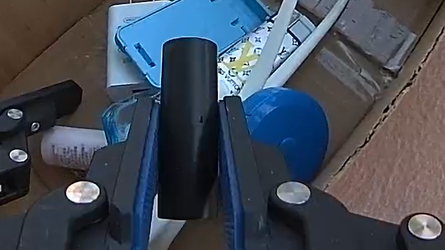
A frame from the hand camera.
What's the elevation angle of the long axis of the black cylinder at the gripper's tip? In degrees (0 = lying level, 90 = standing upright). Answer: 11°
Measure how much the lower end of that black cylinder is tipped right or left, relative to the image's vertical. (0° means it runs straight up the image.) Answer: Left by 3°
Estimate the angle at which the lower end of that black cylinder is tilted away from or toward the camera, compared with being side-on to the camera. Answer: Toward the camera by 3°
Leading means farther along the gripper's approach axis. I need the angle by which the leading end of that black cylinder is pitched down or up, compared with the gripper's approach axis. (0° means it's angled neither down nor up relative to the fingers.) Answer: Up by 55°
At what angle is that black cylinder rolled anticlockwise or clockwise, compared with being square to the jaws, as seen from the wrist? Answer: Clockwise by 4°
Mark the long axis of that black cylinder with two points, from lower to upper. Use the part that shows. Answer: (184, 220) and (195, 37)
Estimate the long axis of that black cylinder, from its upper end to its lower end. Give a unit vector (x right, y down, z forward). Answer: (-0.04, 1.00, -0.07)
